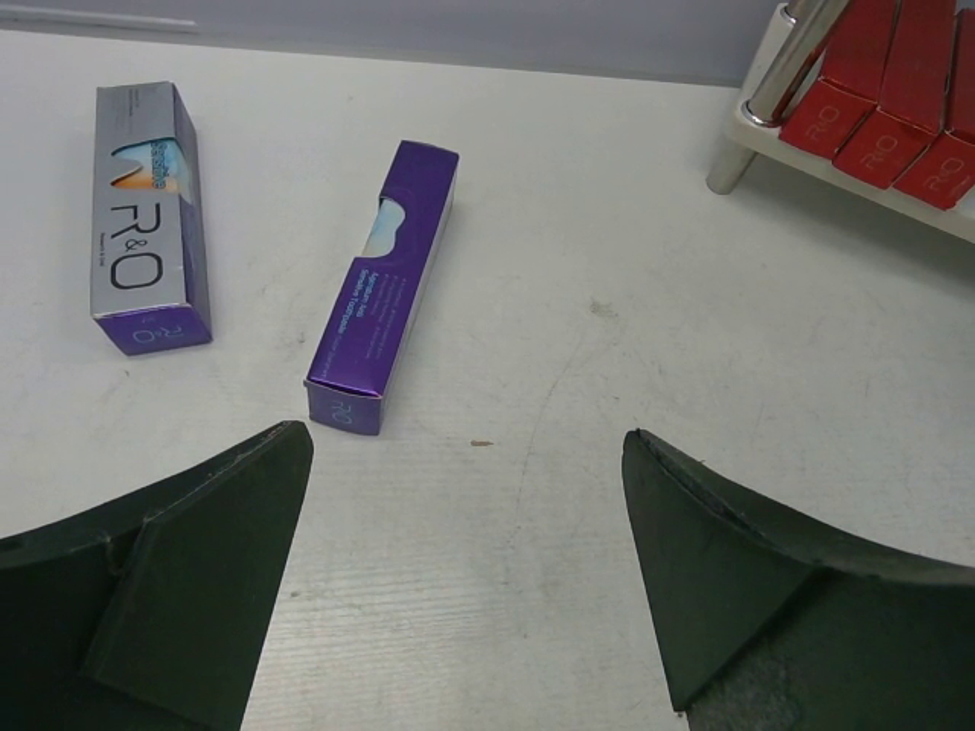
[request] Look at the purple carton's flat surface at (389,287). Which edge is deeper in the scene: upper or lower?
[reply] Upper.
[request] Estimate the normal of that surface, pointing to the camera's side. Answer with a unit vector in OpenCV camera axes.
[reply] x=0.17, y=-0.50, z=-0.85
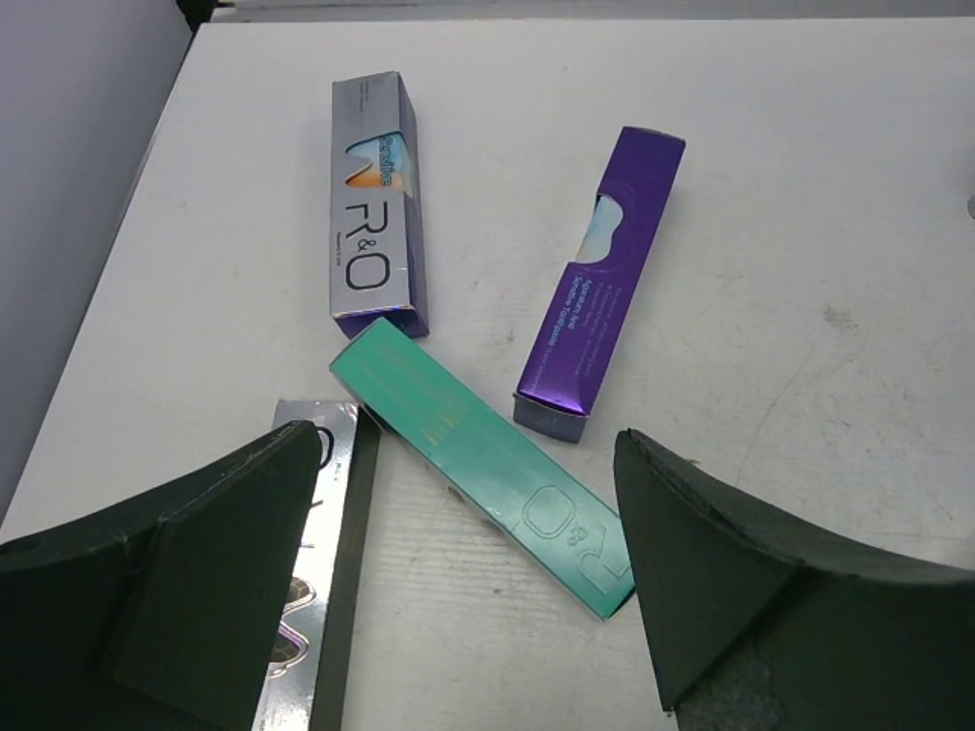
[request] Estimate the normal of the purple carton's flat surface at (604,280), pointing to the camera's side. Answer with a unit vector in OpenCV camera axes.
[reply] x=-0.04, y=-0.39, z=-0.92
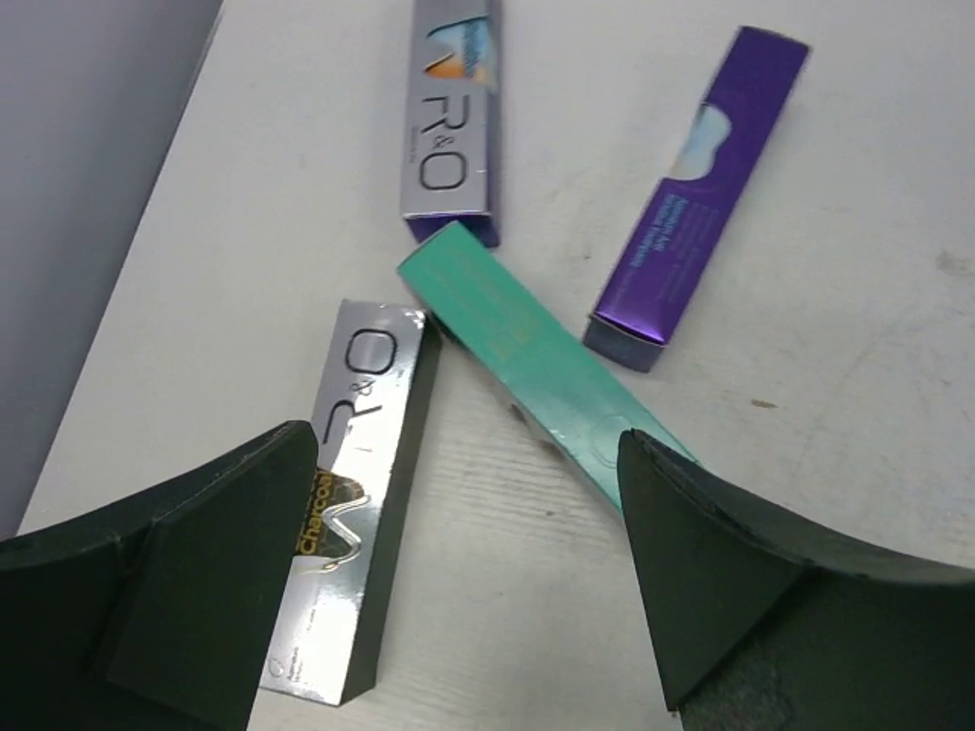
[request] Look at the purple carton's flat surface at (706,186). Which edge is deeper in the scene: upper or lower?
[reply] Upper.
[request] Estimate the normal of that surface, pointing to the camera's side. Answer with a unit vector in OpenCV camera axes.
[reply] x=-0.10, y=-0.27, z=-0.96
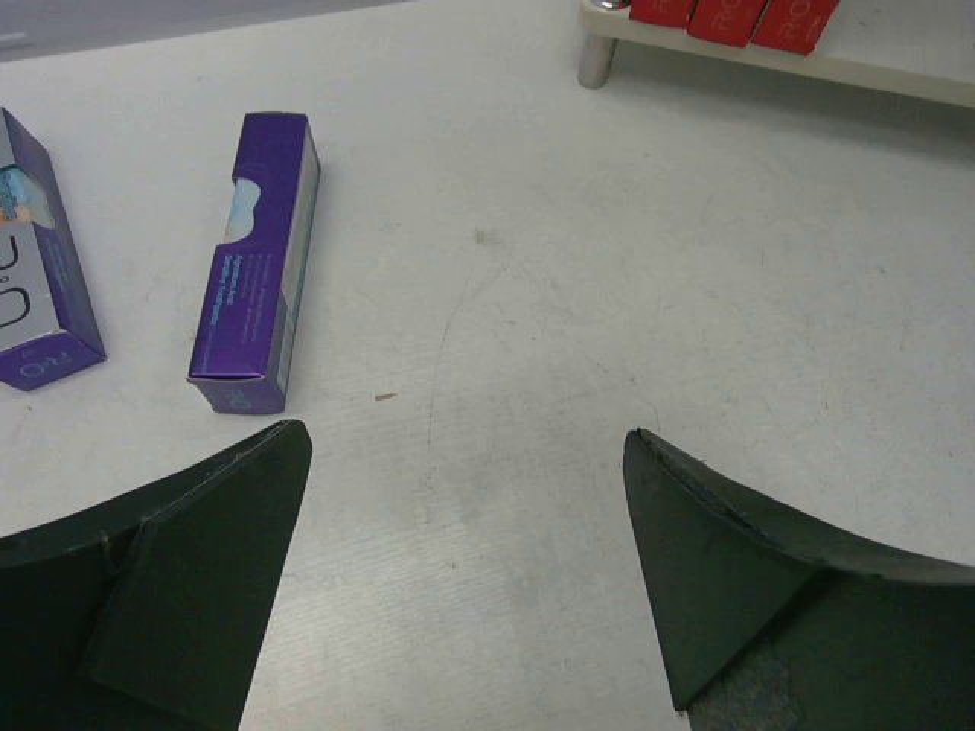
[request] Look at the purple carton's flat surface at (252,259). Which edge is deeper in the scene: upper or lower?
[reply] Upper.
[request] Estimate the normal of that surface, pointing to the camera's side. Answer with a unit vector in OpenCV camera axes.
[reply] x=0.06, y=-0.44, z=-0.90
